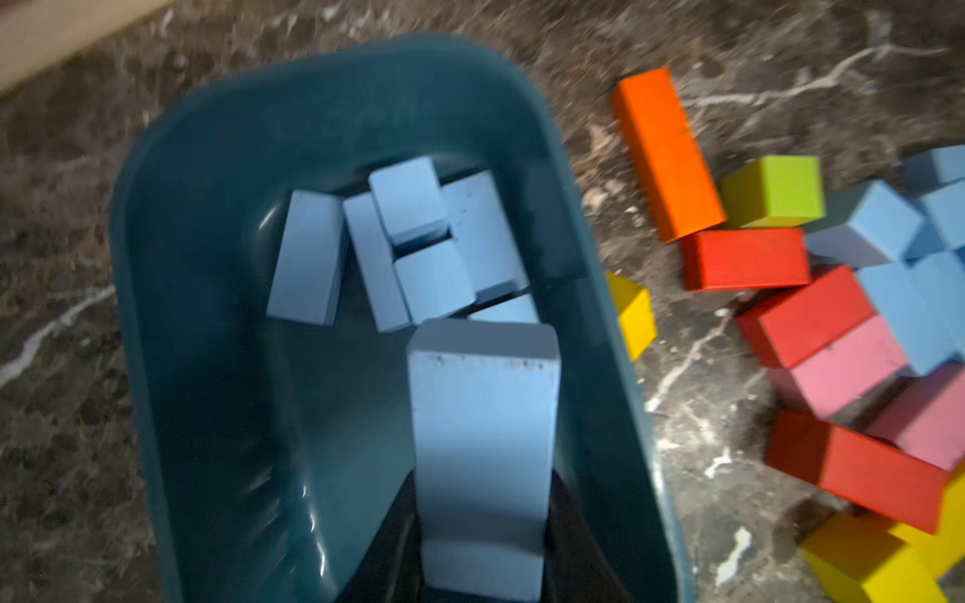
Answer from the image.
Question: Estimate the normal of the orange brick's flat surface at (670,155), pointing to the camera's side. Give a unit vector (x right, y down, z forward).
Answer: (0.05, -0.09, -0.99)

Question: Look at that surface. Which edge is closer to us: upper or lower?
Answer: lower

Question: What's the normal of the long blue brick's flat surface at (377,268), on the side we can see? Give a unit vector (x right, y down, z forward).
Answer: (0.01, -0.09, -1.00)

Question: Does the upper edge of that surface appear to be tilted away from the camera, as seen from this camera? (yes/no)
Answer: yes

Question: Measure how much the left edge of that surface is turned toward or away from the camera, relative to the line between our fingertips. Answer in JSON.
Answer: {"direction": "away", "degrees": 1}

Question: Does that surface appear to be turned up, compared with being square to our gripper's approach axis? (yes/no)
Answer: yes

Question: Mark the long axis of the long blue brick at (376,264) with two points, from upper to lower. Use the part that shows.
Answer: (356,195) and (395,329)

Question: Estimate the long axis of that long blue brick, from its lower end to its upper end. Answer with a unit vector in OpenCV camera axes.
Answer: (-0.32, -0.94, 0.08)

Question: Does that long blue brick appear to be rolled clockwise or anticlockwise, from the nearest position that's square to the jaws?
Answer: anticlockwise

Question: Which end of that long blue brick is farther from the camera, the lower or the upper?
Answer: upper

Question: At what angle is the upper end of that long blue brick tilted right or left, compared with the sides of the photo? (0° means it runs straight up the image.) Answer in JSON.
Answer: {"direction": "left", "degrees": 16}

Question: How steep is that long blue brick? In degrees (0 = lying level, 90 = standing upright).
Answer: 1°

